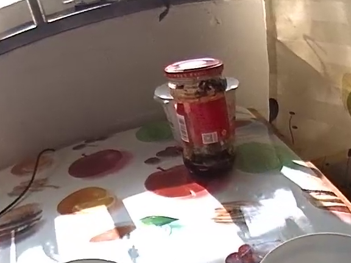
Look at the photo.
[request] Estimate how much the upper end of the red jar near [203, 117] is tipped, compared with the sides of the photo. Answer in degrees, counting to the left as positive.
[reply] 11
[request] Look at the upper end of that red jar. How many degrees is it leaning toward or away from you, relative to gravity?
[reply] 0°.
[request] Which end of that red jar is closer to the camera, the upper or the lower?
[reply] Upper.
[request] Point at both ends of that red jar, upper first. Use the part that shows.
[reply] [191, 59] and [213, 176]
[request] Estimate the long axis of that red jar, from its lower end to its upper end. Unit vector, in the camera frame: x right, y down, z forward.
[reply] x=-0.19, y=-0.91, z=-0.36
